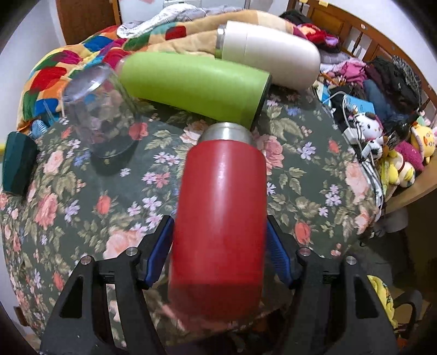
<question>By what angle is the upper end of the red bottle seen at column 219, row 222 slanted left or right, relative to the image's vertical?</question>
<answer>7 degrees right</answer>
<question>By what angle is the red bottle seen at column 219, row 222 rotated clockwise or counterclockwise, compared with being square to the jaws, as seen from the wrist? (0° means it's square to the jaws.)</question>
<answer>8 degrees clockwise</answer>
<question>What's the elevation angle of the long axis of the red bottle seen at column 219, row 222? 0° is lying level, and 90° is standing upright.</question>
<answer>4 degrees</answer>
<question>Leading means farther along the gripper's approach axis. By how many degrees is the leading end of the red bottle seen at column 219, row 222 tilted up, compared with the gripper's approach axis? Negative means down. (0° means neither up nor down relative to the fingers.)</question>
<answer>56</answer>
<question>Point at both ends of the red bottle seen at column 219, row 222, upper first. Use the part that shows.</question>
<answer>column 230, row 123 and column 207, row 319</answer>
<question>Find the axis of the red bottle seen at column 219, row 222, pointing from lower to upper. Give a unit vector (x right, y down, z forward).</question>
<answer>x=0.12, y=-0.94, z=0.31</answer>
